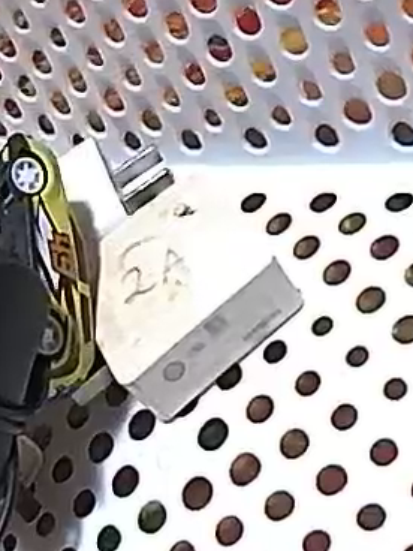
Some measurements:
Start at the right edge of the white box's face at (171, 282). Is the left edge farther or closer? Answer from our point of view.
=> farther
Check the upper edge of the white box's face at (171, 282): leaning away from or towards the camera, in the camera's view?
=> away from the camera
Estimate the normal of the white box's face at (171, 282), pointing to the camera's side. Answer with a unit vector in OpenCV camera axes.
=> [-0.43, -0.54, -0.72]
